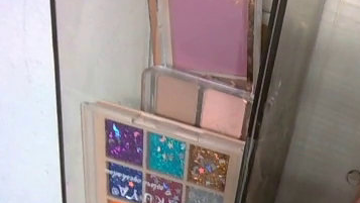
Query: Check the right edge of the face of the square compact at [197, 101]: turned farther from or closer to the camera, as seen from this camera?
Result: closer
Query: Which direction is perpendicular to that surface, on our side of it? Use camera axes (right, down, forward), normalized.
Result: (-0.41, -0.15, -0.90)
